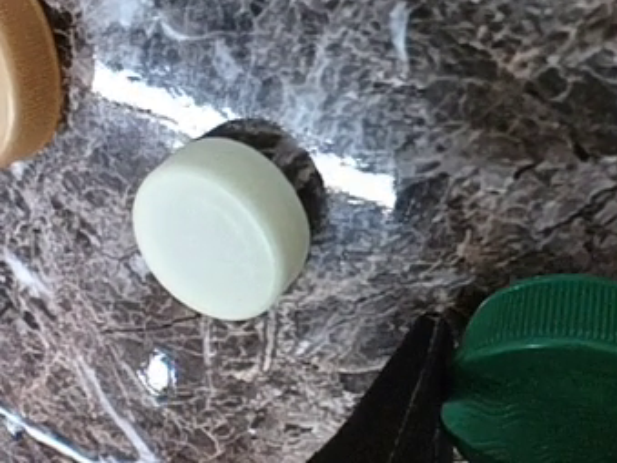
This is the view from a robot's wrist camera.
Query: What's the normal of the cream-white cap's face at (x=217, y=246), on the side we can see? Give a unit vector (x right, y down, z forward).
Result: (-0.37, 0.43, -0.82)
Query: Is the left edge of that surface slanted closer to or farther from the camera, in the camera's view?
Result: Farther from the camera
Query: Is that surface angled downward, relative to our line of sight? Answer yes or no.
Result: Yes
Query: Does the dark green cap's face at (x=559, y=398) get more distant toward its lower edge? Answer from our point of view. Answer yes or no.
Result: Yes
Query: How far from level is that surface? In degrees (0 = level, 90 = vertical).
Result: 6°
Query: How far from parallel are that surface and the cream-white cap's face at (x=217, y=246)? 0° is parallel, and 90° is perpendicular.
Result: 6°
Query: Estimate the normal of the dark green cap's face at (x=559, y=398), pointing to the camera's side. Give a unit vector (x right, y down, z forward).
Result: (-0.44, 0.47, -0.76)
